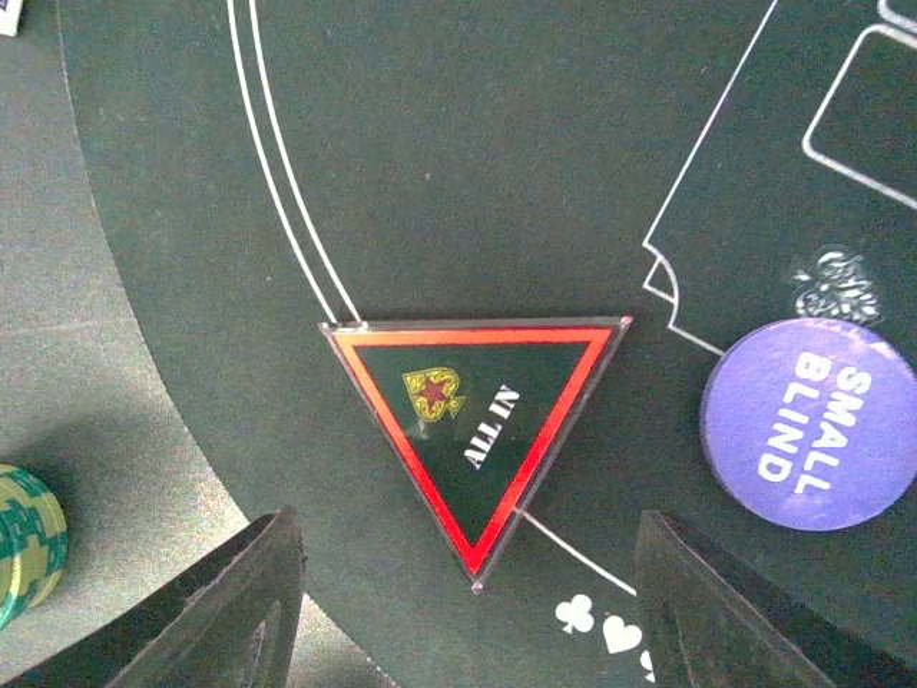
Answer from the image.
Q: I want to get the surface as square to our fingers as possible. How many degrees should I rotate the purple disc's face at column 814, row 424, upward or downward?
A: Turn it downward by 28°.
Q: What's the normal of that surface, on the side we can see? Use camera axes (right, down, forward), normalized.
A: x=-0.08, y=-0.04, z=-1.00
